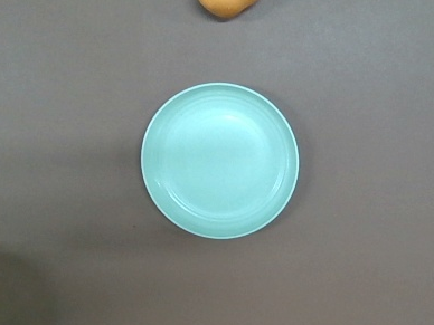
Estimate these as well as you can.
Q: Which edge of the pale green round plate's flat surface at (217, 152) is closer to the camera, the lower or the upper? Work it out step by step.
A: Normal (right, down, forward): (-0.07, 0.18, -0.98)
Result: Upper
